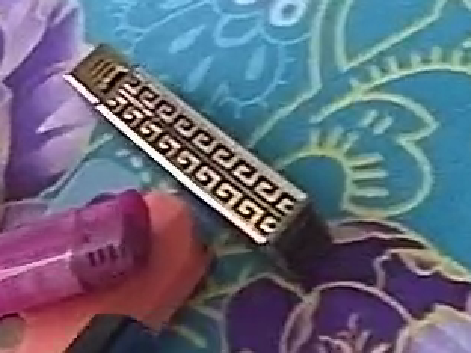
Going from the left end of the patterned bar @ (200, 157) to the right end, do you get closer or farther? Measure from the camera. closer
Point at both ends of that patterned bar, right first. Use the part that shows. (320, 256) and (85, 53)
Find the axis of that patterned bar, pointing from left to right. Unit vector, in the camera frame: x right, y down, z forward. (0.63, 0.52, -0.57)
